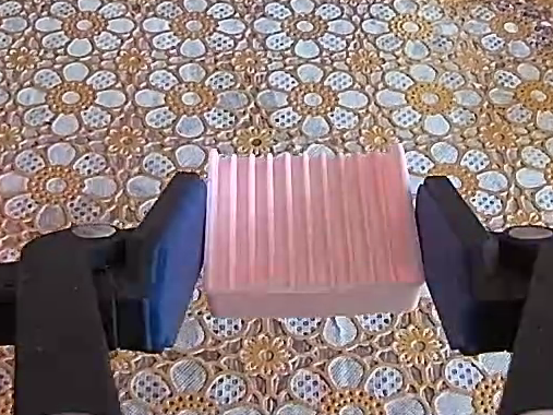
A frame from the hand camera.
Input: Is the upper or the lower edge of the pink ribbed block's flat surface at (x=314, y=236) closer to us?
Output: the lower edge
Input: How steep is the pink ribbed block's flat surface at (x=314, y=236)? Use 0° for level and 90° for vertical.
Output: 8°
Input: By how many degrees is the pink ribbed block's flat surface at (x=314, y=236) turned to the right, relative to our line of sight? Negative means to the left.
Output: 3
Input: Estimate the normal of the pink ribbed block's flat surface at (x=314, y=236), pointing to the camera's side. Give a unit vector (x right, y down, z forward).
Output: x=0.01, y=-0.50, z=-0.86
